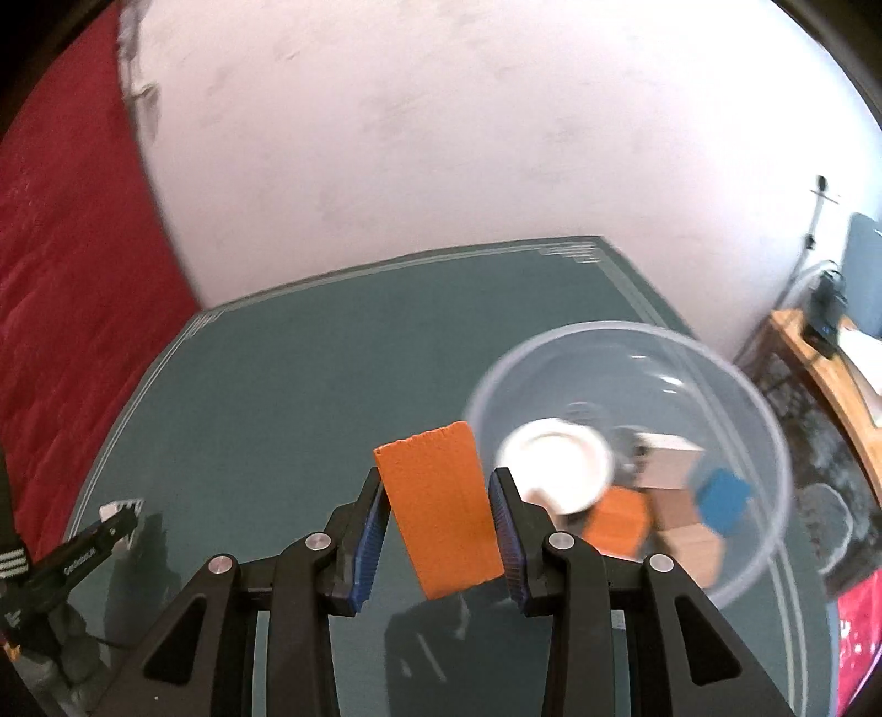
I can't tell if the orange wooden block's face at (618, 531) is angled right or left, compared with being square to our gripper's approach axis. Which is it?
left
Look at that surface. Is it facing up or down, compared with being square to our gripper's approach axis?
up
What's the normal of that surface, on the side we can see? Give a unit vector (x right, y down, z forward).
[-0.39, -0.36, -0.85]
